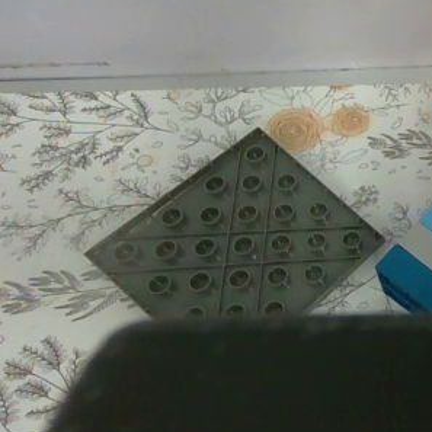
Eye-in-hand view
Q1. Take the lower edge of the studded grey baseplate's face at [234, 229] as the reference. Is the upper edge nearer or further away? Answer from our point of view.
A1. further away

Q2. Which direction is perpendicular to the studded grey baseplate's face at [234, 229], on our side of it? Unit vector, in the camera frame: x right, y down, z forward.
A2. (-0.28, -0.33, -0.90)

